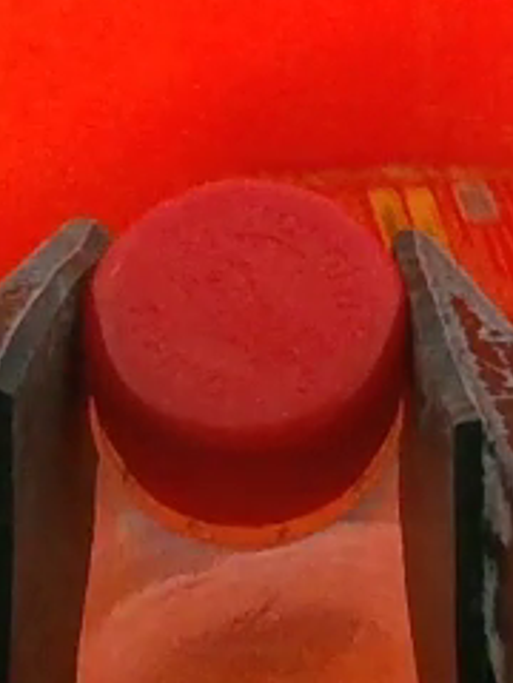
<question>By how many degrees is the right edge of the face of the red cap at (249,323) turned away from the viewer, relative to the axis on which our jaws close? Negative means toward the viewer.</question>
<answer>3</answer>
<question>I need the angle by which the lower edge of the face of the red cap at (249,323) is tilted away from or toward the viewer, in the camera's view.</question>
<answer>29° toward</answer>
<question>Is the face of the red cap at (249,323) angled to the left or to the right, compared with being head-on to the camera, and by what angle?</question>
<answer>1° right</answer>
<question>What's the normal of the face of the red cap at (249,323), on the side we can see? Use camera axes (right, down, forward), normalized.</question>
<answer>(0.02, -0.47, -0.88)</answer>
